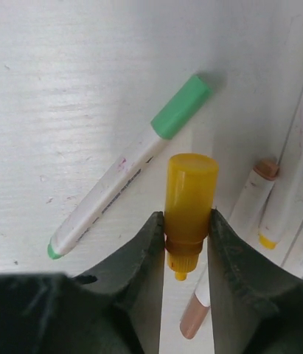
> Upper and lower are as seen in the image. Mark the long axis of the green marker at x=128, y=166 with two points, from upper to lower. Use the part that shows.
x=203, y=81 and x=50, y=257
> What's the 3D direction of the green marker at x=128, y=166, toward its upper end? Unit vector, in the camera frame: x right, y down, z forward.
x=0.63, y=-0.69, z=-0.36
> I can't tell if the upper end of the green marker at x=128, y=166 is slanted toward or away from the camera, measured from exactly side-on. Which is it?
toward the camera
